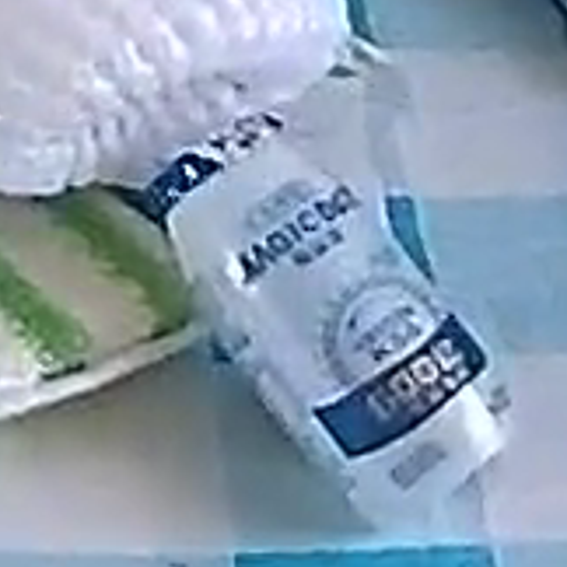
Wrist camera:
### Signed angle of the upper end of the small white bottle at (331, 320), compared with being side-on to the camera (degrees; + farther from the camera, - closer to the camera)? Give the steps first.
Ends: upper (199, 145); lower (463, 491)
Axis, lower to upper (right, down, forward): x=-0.59, y=-0.80, z=0.15
Result: 7

